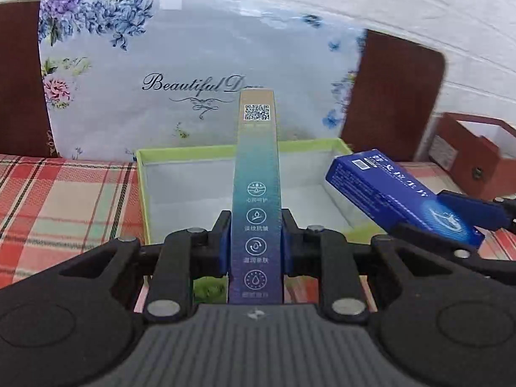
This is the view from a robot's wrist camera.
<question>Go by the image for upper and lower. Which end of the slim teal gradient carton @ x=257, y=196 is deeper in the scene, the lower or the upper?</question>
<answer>Upper.</answer>
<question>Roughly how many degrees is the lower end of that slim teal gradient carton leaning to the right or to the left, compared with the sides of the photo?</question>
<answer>1° left.</answer>
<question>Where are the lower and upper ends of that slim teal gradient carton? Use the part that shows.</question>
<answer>x=255, y=304 and x=259, y=88</answer>
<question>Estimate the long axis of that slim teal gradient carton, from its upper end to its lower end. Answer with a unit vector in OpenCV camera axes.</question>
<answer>(-0.01, 0.80, -0.60)</answer>
